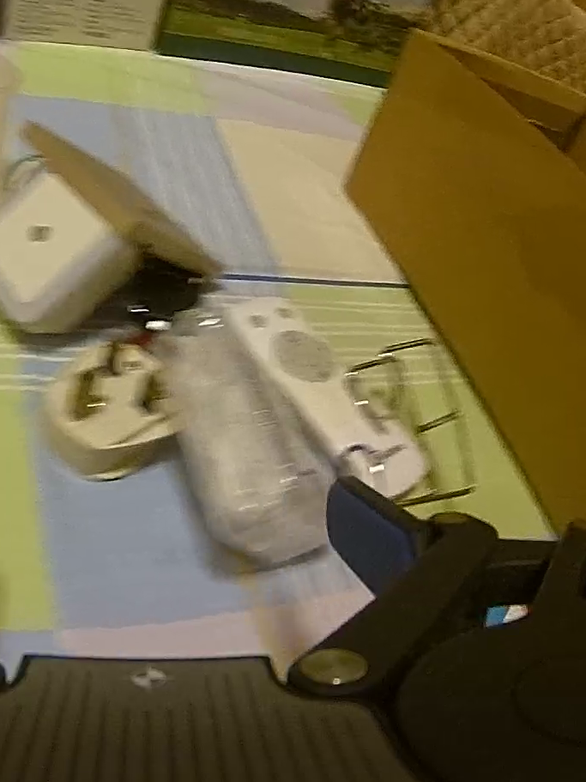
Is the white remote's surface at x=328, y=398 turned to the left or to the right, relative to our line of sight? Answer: Right
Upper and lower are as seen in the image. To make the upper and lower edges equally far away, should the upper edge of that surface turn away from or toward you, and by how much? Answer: Turn it toward me by 41 degrees
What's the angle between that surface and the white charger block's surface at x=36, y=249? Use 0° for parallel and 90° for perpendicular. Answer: 37 degrees
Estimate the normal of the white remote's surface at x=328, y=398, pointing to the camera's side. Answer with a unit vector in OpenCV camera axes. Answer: (0.34, -0.61, -0.72)
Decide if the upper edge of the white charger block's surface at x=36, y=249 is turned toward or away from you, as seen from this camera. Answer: Away
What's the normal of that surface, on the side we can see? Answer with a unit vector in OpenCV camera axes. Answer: (-0.13, -0.25, -0.96)
